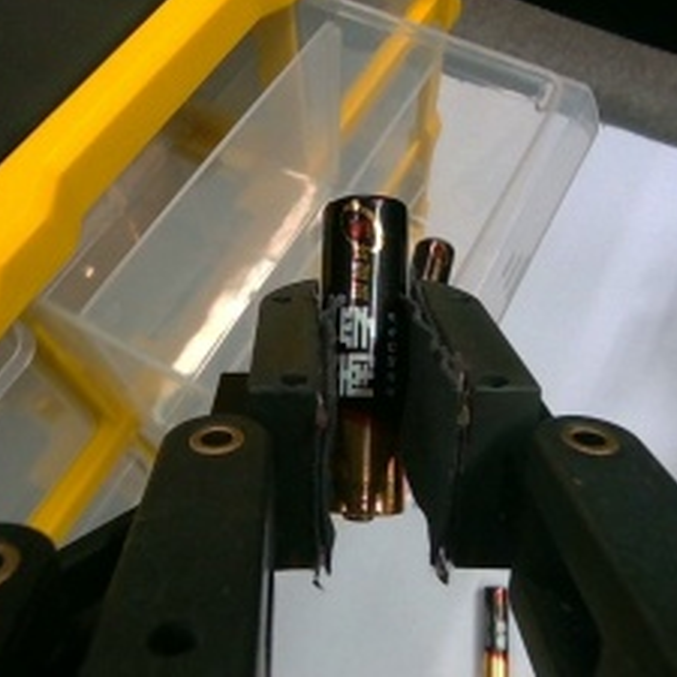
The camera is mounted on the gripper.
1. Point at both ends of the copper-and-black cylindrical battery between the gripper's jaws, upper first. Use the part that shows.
x=365, y=196 and x=372, y=519
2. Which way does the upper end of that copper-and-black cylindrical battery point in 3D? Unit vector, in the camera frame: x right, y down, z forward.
x=-0.02, y=-1.00, z=0.03
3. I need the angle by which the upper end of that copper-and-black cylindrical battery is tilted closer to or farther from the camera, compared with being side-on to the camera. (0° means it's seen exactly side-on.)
0°
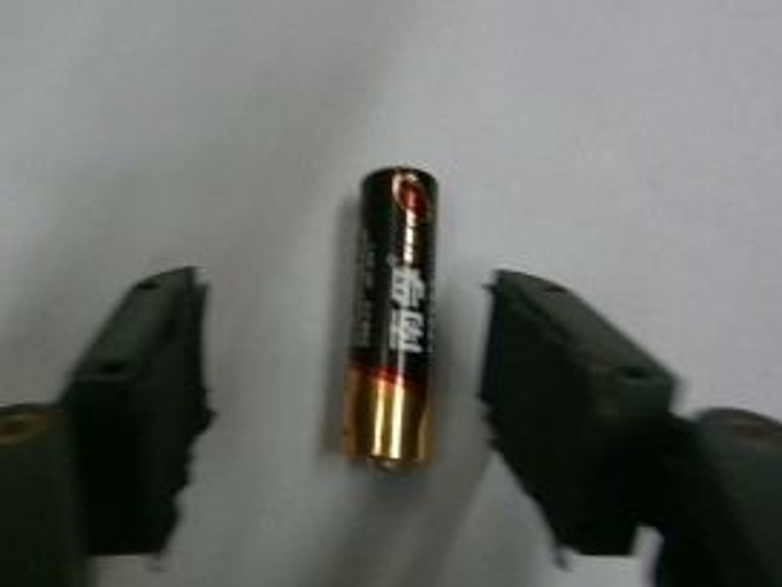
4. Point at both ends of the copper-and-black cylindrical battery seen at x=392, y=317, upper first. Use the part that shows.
x=402, y=167 and x=382, y=467
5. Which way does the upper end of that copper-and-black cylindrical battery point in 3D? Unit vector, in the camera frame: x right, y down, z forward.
x=0.06, y=-0.98, z=0.20
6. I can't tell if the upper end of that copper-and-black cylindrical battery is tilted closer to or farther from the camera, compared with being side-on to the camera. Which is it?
Farther
